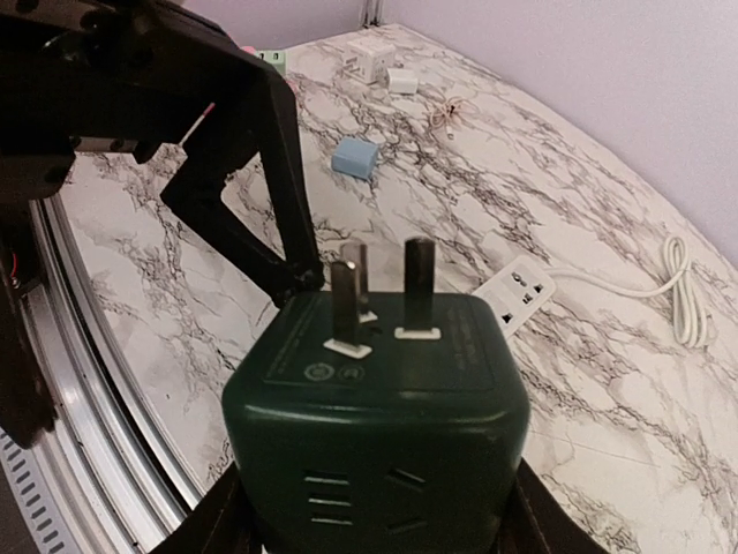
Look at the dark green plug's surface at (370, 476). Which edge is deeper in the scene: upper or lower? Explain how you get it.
Normal (right, down, forward): (-0.08, 0.31, -0.95)
Result: lower
